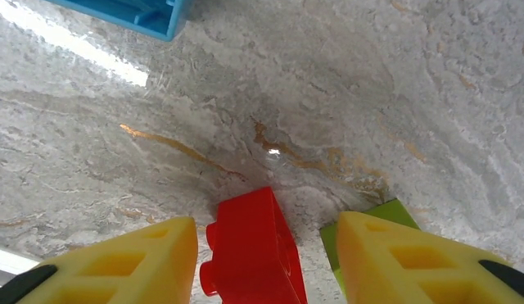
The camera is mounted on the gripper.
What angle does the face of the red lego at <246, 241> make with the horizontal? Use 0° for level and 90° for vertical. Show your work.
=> Normal (right, down, forward): (-0.33, -0.79, -0.51)
Up: (0.07, 0.49, -0.87)
Result: 88°
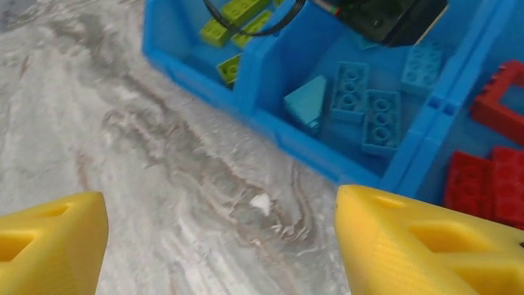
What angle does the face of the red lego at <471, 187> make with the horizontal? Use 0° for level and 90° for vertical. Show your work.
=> Normal (right, down, forward): (-0.05, -0.31, -0.95)
Up: (-0.12, -0.41, -0.90)
Result: 7°
